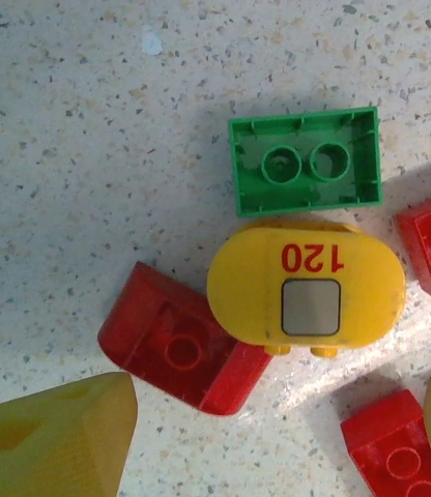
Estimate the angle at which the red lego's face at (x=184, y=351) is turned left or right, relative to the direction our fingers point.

Right by 4 degrees.

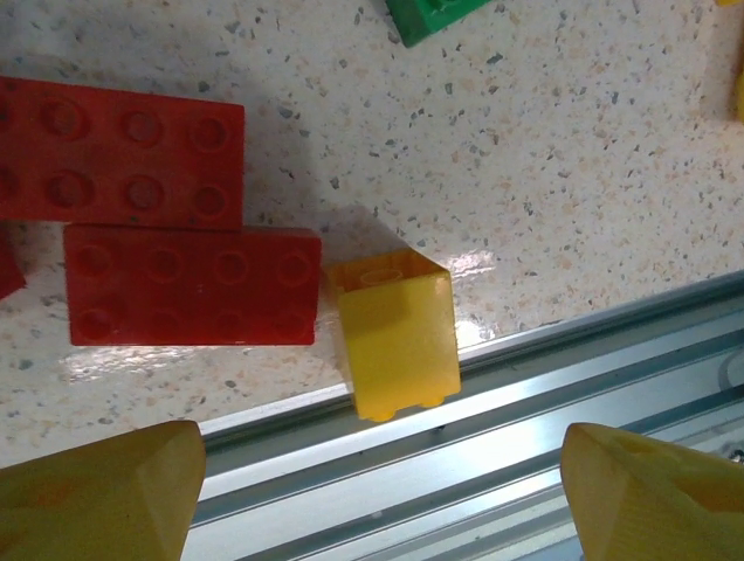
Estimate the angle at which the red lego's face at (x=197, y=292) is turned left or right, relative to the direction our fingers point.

Right by 15 degrees.

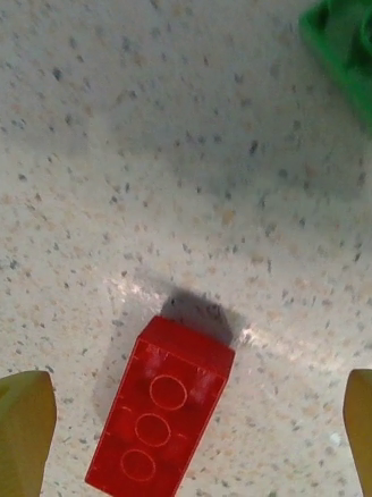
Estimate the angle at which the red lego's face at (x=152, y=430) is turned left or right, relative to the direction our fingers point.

Left by 10 degrees.

